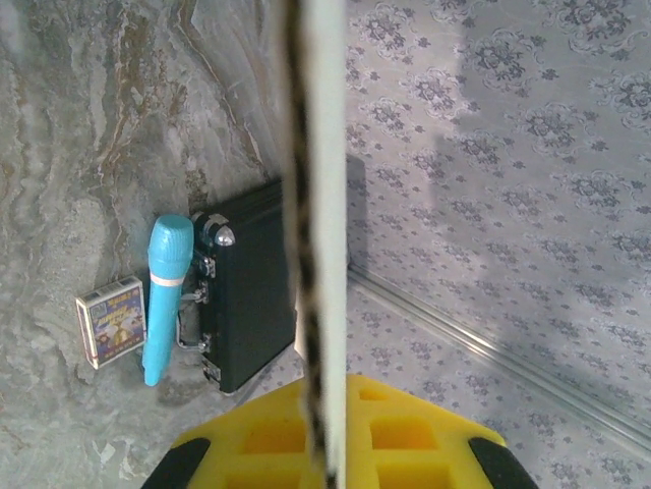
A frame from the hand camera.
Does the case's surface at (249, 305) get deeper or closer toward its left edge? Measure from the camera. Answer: Closer
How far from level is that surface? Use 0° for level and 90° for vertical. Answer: 0 degrees
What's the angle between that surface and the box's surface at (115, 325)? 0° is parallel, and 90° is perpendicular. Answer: 1 degree
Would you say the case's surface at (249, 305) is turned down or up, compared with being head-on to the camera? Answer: Down
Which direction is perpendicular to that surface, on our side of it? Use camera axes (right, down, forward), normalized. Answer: [0.78, 0.44, -0.44]
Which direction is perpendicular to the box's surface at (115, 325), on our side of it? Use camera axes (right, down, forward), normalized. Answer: [0.79, 0.42, -0.44]
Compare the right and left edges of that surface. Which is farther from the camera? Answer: Right
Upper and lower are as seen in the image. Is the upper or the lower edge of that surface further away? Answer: Lower
